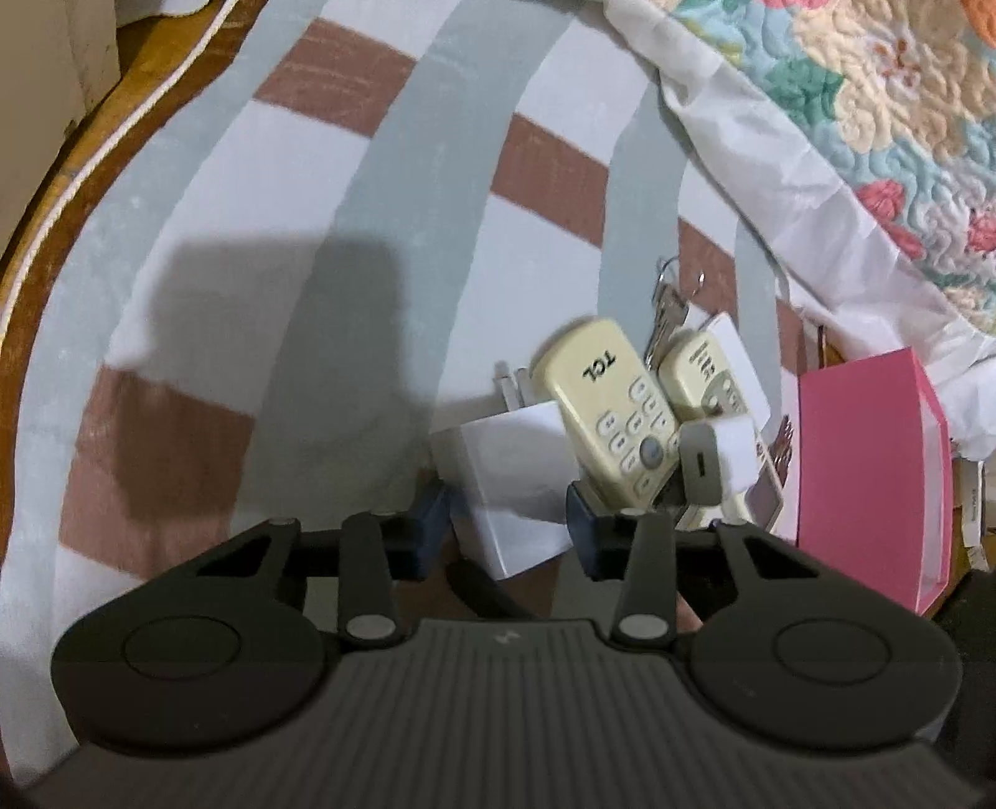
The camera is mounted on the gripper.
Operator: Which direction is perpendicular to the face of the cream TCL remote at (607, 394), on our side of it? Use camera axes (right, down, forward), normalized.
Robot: x=0.45, y=-0.16, z=-0.88
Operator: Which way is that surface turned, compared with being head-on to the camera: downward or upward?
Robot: Up.
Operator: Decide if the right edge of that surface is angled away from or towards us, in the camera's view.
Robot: Away.
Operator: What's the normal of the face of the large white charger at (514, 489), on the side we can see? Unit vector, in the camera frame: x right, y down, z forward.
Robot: x=0.41, y=-0.15, z=-0.90
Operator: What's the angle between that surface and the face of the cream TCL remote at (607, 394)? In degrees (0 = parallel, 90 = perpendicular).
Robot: 2°.
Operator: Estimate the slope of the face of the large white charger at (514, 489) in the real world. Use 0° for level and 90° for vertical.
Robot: 4°.
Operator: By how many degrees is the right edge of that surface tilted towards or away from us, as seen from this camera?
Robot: Away by 27°.
